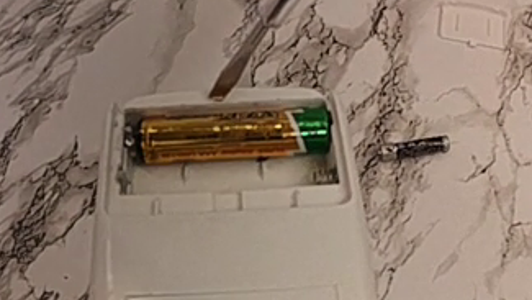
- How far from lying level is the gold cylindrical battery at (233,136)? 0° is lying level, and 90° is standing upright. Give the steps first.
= Ends: left (134,147); right (332,126)
Axis, right to left (right, down, forward): [-0.99, 0.10, -0.05]
Up: [-0.10, -0.54, -0.83]
Result: 5°
